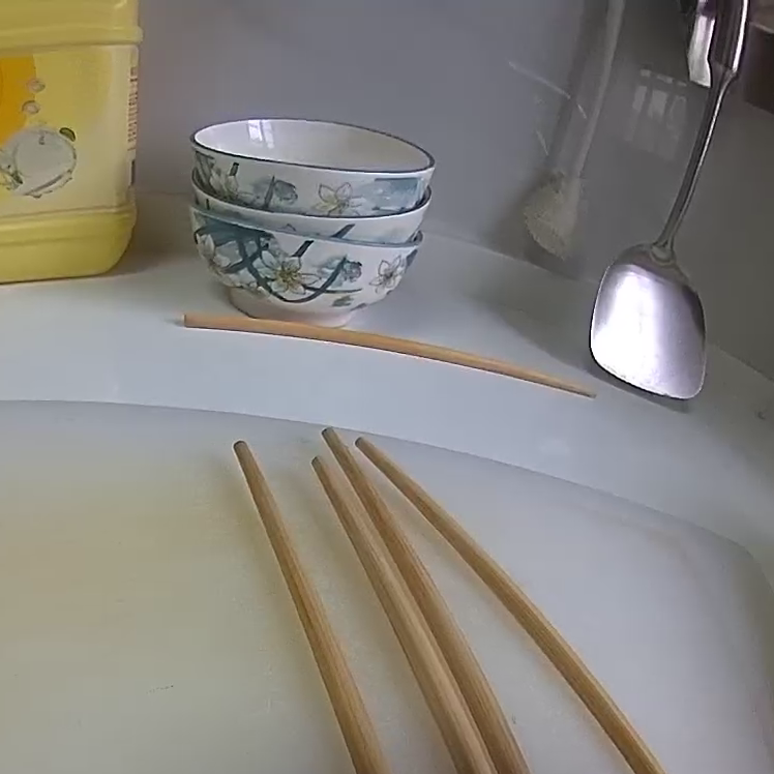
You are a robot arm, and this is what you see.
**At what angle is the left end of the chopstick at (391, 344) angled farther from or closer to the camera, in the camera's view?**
closer by 22°

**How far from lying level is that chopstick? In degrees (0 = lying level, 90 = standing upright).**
1°

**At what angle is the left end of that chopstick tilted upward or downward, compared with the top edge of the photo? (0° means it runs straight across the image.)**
up by 10°

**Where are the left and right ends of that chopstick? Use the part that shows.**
(182, 320) and (594, 395)

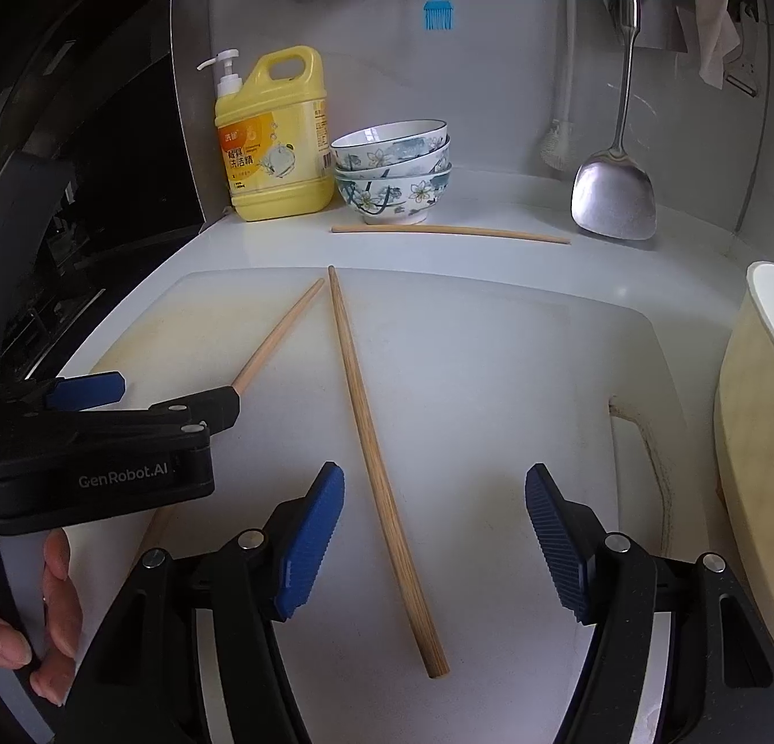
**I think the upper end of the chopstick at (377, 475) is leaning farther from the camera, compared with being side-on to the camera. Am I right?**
yes

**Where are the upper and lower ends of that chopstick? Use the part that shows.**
(332, 266) and (441, 676)

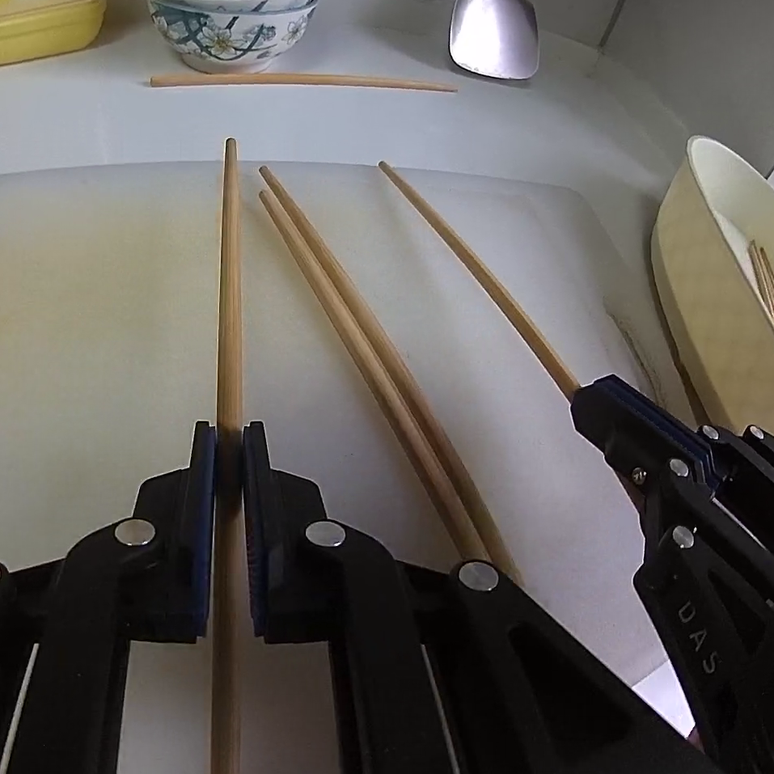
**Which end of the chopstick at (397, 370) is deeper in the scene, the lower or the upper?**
upper

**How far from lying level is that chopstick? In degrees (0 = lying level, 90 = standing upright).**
0°

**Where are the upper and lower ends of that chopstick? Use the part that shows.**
(262, 167) and (513, 581)

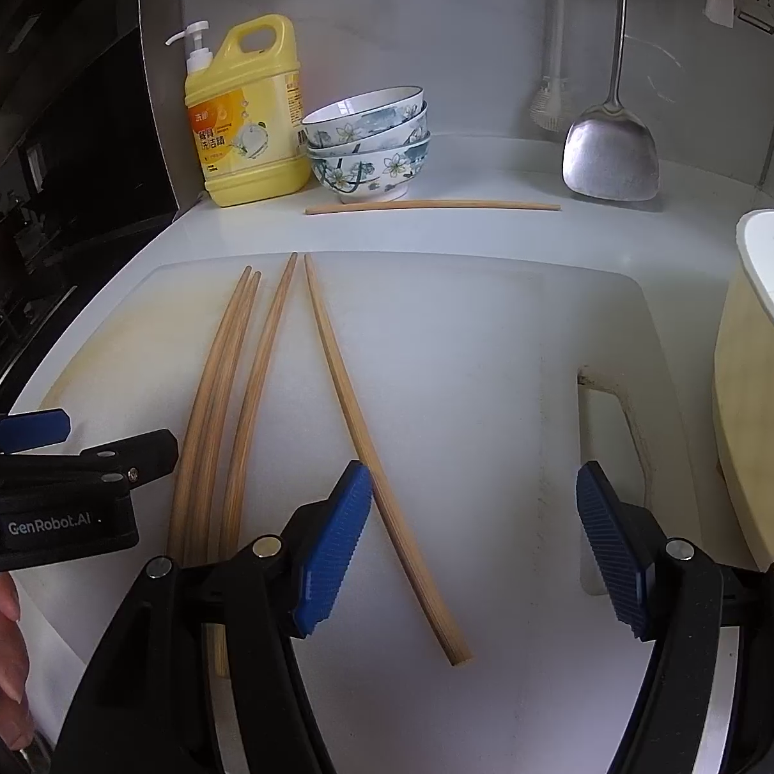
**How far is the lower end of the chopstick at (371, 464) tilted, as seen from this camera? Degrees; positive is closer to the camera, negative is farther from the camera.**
45

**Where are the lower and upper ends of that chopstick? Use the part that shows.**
(462, 662) and (305, 254)

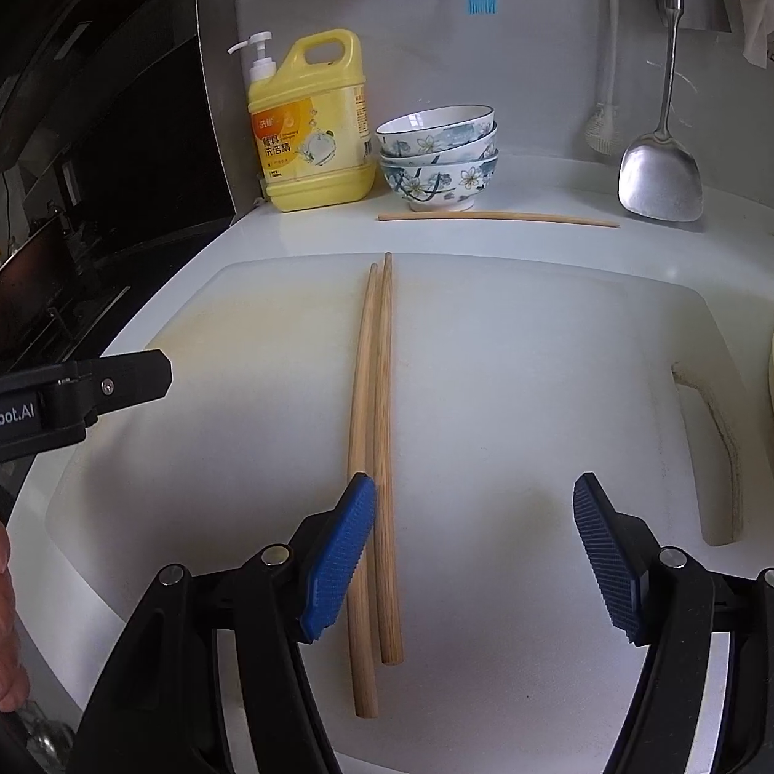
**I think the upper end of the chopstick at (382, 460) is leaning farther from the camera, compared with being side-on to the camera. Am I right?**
yes

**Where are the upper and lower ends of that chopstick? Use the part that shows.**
(389, 253) and (394, 664)

